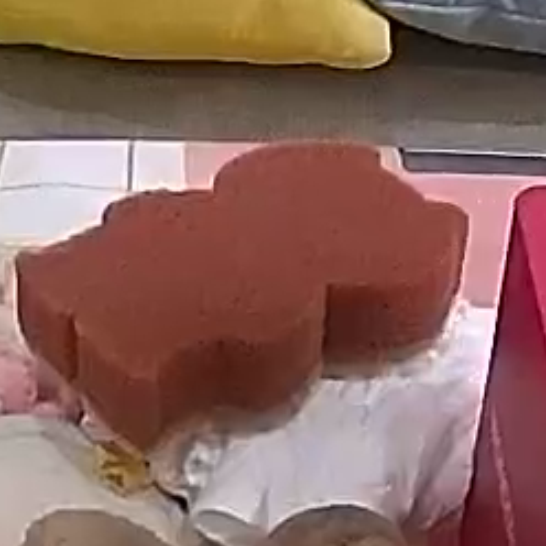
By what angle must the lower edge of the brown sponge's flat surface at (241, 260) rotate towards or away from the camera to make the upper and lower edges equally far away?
turn it away from the camera by 52°
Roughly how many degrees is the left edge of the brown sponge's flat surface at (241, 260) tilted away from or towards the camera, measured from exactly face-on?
towards the camera by 3°
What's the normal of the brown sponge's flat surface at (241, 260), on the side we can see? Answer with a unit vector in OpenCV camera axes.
(0.05, -0.79, -0.61)
